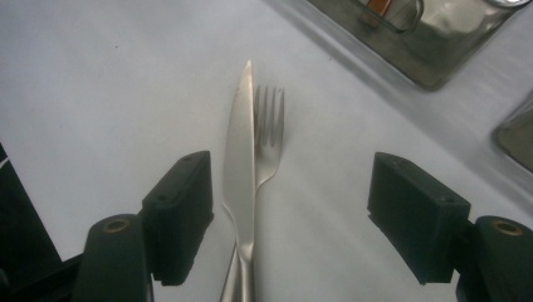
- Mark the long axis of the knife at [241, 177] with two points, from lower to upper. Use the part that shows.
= [243, 301] and [239, 62]
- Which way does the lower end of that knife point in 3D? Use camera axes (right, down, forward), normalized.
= [0.03, 0.98, -0.18]
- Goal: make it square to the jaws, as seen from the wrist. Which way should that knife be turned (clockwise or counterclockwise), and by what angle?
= Turn it clockwise by 2 degrees
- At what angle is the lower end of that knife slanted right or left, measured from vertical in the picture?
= Right by 1 degree
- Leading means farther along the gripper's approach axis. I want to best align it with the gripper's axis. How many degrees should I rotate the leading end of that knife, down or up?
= Turn it down by 62 degrees
